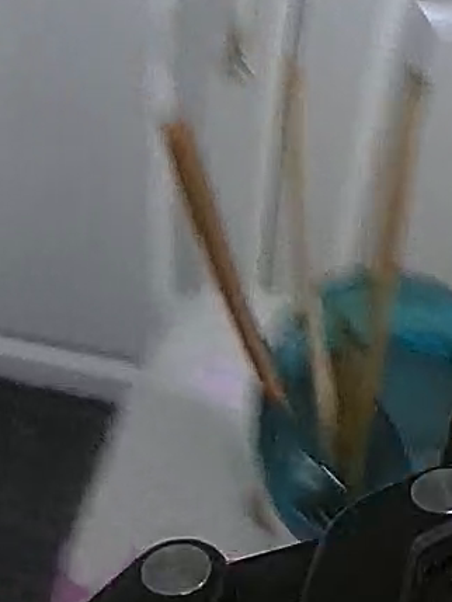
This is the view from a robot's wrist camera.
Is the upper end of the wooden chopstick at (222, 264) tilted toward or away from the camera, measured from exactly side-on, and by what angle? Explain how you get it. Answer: Ends: upper (172, 119); lower (280, 407)
Axis, lower to upper (right, down, forward): x=-0.32, y=-0.81, z=-0.49
Result: 28° toward the camera
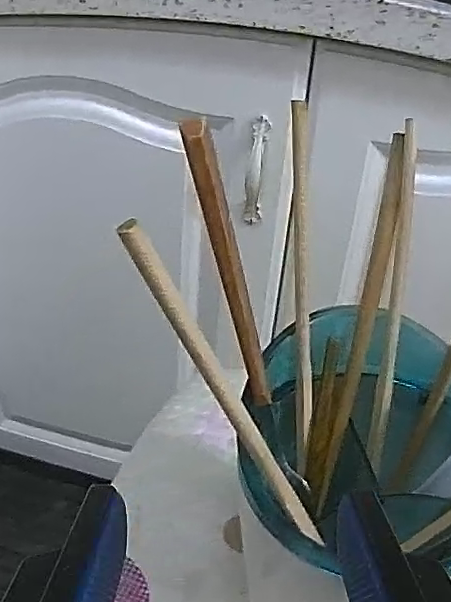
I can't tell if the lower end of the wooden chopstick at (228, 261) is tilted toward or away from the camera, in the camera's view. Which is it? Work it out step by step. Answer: Ends: lower (264, 405); upper (191, 117)
Axis, upper to lower (right, down, forward): x=0.24, y=0.92, z=0.30
Result: Away from the camera
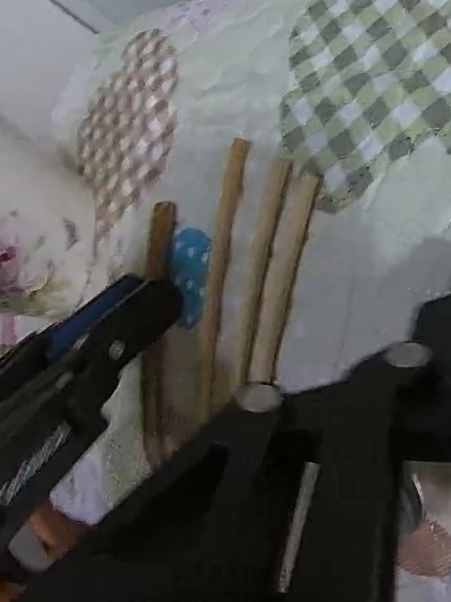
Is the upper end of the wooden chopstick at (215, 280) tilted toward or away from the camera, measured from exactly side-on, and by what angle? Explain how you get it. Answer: Ends: upper (242, 138); lower (204, 424)
Axis, lower to upper (right, down, forward): x=0.16, y=-0.98, z=-0.06
Result: 1° toward the camera
